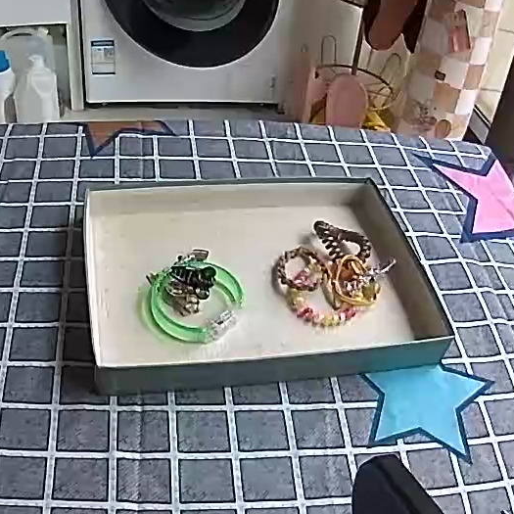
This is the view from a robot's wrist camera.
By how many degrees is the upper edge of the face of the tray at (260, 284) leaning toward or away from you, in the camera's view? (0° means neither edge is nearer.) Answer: away from me by 44 degrees
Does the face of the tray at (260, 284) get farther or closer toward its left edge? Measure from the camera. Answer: closer
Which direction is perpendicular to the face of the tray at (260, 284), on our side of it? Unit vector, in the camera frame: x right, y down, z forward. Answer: x=0.14, y=-0.72, z=-0.68
